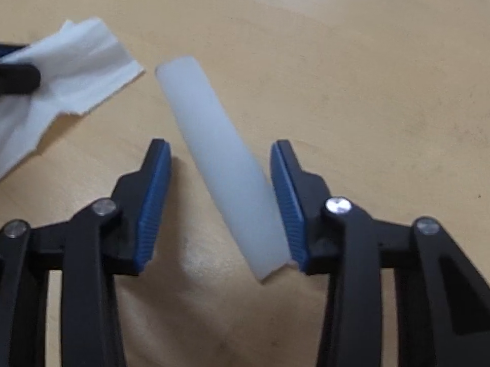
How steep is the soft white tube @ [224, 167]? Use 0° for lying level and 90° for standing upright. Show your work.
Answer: Ends: upper [172, 60]; lower [280, 271]
Axis, lower to upper (right, down, forward): (-0.45, -0.85, 0.29)
Up: (0.05, -0.34, -0.94)
Result: 0 degrees.
